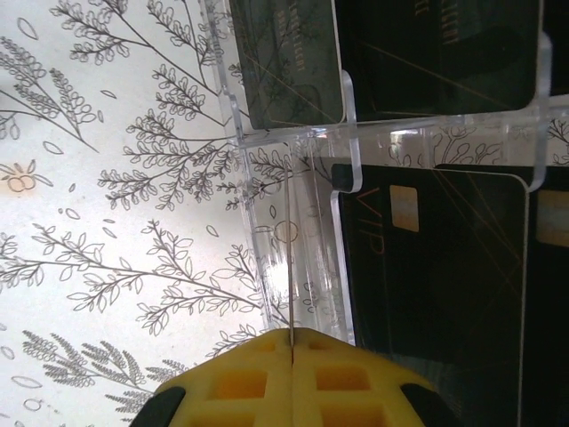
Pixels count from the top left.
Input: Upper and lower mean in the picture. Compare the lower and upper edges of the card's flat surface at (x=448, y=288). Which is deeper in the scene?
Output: the lower edge
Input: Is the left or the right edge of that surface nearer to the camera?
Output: the right edge
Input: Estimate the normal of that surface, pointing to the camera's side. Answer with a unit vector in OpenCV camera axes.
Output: (-0.88, 0.28, -0.39)
